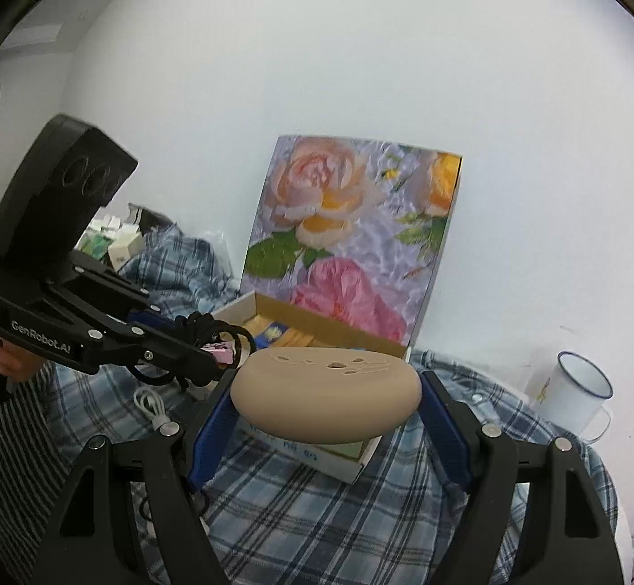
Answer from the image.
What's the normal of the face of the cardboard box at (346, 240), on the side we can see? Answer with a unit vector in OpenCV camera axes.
[-0.47, 0.07, -0.88]
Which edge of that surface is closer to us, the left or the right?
The right edge
